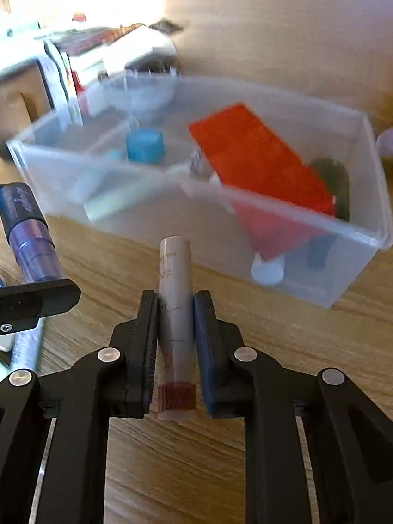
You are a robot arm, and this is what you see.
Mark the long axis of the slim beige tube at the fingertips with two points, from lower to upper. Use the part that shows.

(175, 419) and (176, 236)

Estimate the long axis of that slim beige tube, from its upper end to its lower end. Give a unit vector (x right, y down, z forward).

[0.04, 0.79, -0.61]

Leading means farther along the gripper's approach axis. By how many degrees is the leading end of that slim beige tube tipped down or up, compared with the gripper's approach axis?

31° up.

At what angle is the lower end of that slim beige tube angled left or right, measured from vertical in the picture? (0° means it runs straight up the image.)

0°.

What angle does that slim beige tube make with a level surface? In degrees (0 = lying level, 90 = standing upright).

2°.

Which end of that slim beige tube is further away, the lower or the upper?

Upper.

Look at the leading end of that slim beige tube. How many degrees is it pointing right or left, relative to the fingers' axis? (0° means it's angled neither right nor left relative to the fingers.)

1° right.

